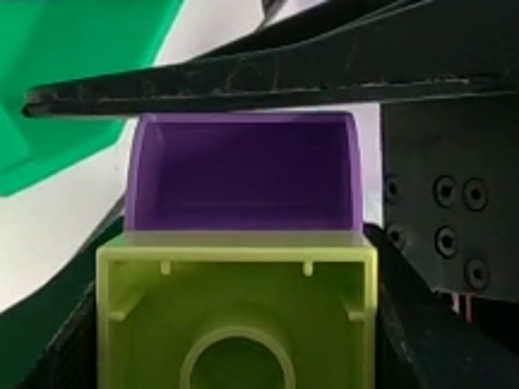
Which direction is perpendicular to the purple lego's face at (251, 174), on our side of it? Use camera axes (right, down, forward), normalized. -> x=-0.10, y=-0.19, z=-0.98
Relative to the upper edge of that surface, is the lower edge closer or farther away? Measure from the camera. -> closer
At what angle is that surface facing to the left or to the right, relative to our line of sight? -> left by 6 degrees
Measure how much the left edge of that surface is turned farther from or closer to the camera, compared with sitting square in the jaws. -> farther by 4 degrees
